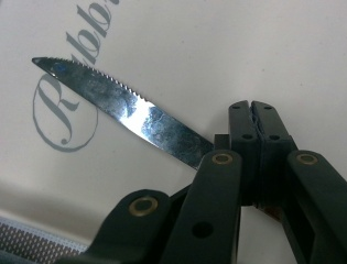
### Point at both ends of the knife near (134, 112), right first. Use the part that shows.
(206, 159) and (39, 51)

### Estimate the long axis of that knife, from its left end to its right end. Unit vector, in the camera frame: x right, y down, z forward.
(0.82, 0.54, -0.19)

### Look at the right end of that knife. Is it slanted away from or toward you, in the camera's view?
Toward me

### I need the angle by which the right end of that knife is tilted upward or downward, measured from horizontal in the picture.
Downward by 33°

